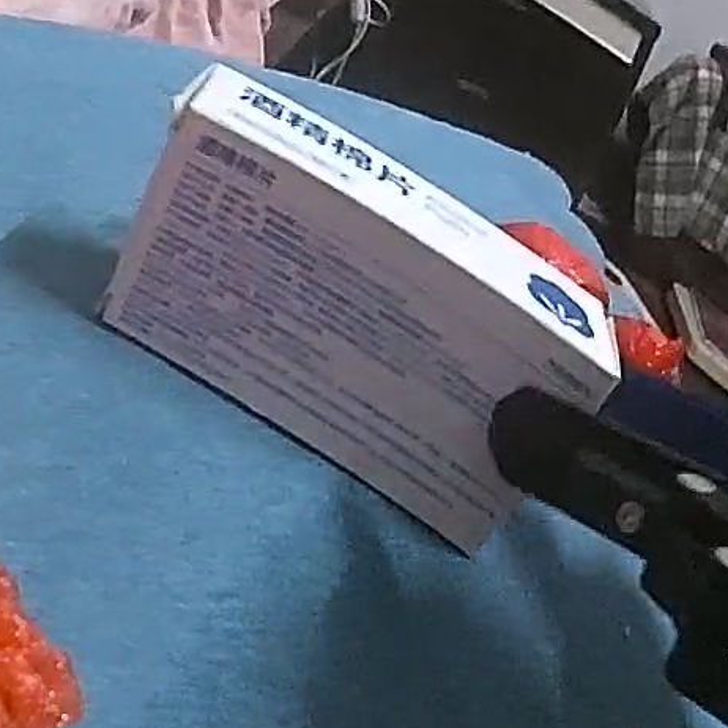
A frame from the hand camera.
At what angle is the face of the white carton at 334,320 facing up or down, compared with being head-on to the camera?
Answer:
28° down
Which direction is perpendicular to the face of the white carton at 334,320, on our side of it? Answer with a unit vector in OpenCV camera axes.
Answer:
(-0.13, 0.50, -0.86)
